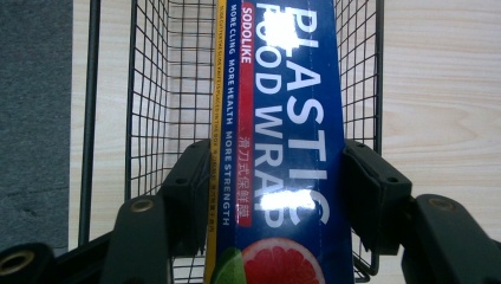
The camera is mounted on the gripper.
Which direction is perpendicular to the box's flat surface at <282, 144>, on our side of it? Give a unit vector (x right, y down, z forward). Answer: x=0.15, y=-0.26, z=-0.95
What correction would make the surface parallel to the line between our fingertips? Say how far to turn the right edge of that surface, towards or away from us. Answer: turn it 8° towards us
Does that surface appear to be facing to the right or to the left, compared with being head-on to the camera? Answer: to the right
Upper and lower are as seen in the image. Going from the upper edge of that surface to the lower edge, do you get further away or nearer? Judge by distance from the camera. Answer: nearer
